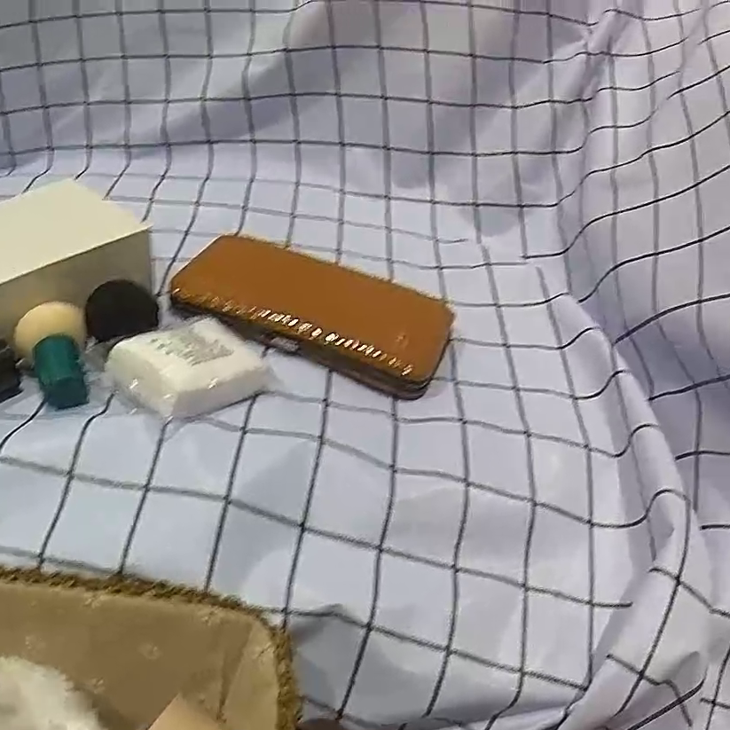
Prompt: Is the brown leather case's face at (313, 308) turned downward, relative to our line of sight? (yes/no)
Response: No

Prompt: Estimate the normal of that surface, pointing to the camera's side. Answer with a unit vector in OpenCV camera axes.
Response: [0.15, -0.74, -0.65]

